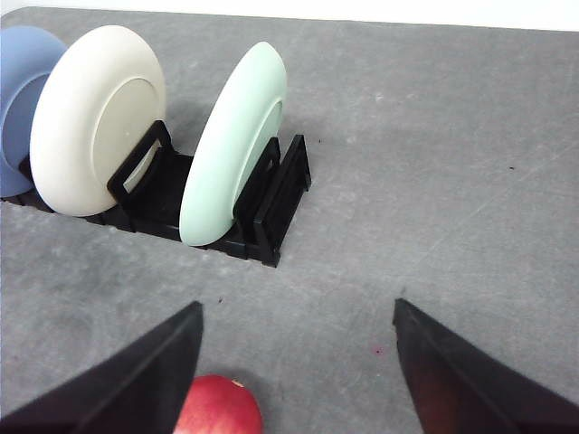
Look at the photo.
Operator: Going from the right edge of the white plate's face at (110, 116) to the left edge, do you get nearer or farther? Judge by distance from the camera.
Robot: Nearer
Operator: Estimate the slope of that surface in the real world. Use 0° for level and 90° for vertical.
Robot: 78 deg
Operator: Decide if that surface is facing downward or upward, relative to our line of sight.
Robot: Down
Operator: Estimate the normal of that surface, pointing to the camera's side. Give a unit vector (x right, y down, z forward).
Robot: x=0.94, y=0.31, z=-0.13
